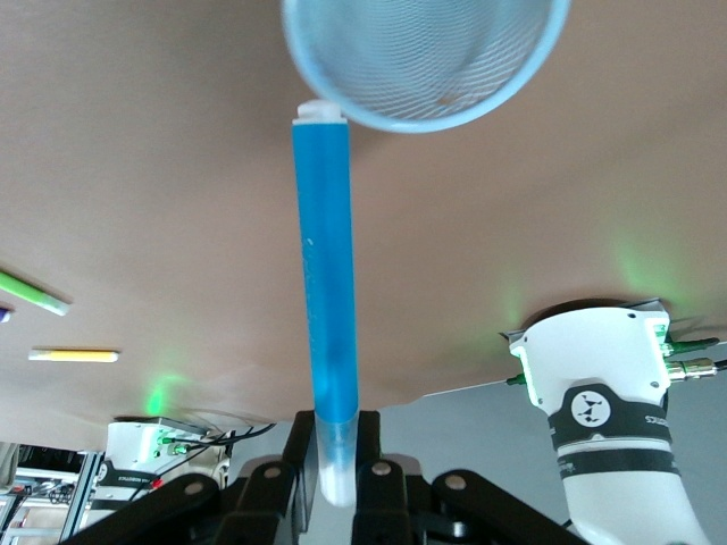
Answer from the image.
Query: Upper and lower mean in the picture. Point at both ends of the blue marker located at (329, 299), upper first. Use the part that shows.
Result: (318, 100) and (340, 506)
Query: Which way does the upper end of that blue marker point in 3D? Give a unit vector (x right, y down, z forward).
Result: (-0.02, -0.93, -0.37)
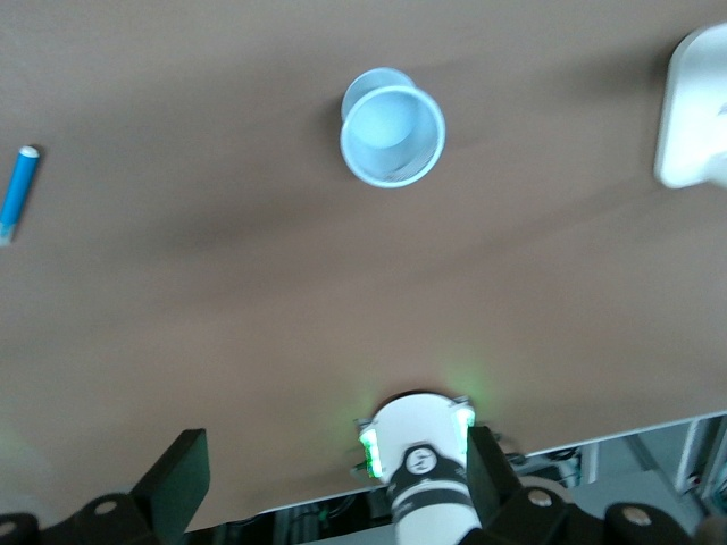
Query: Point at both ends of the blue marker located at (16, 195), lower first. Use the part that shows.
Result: (1, 244) and (31, 147)
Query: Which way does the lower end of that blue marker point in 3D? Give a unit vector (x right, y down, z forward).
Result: (-0.58, 0.68, 0.44)
